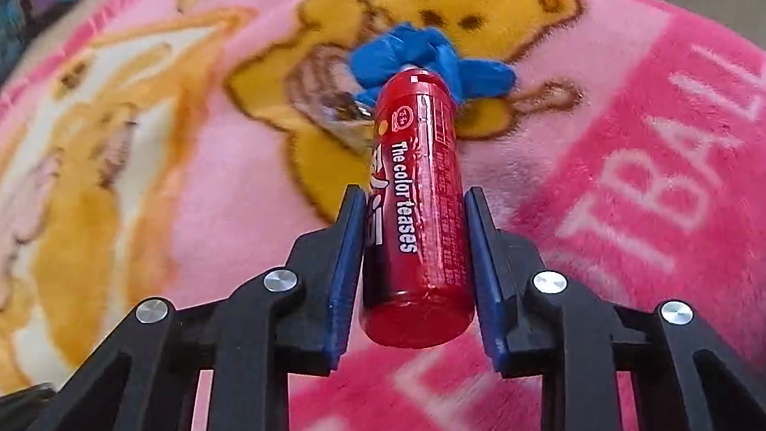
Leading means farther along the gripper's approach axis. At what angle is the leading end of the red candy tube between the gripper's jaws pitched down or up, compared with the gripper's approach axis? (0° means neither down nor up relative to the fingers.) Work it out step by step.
Ends: upper (x=409, y=69); lower (x=420, y=348)
Axis, lower to upper (right, down, forward): [0.02, -0.83, 0.56]
Fingers: [0.07, -0.52, 0.85]
Result: Up by 25 deg.
